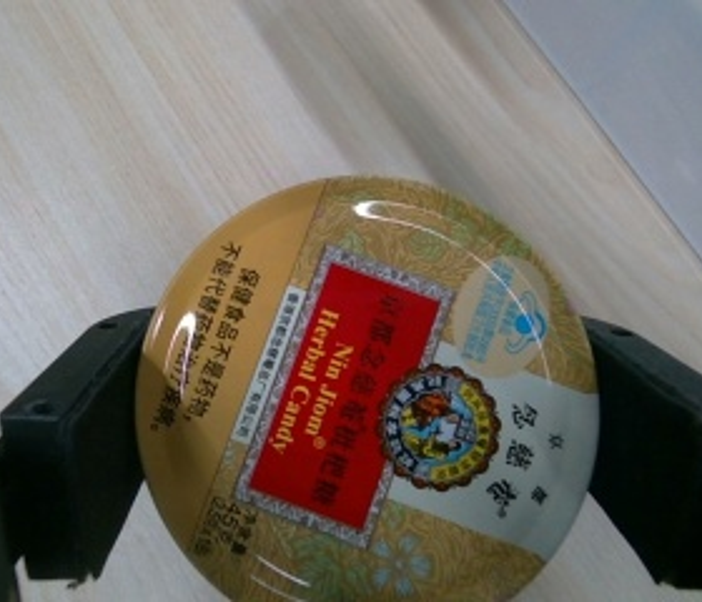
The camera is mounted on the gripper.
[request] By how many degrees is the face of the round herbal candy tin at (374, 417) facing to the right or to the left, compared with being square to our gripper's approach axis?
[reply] 1 deg to the left
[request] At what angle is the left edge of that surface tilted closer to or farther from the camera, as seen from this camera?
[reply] 7 deg closer to the camera
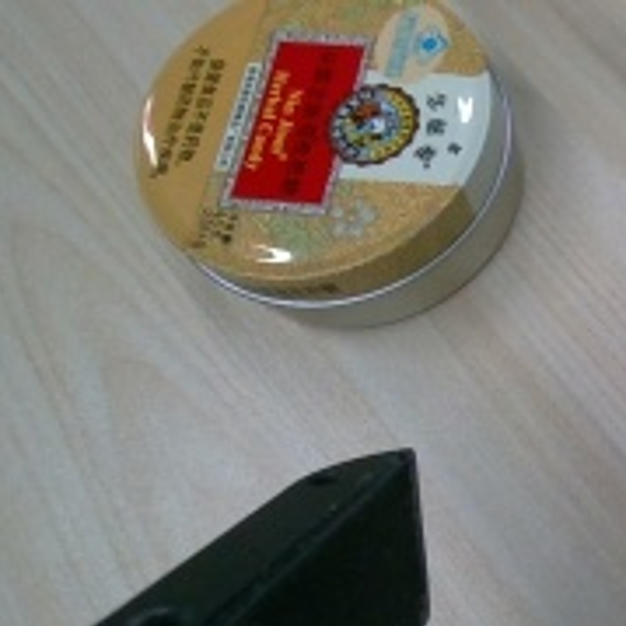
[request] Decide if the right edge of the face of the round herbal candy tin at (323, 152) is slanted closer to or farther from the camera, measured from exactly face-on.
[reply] closer to the camera
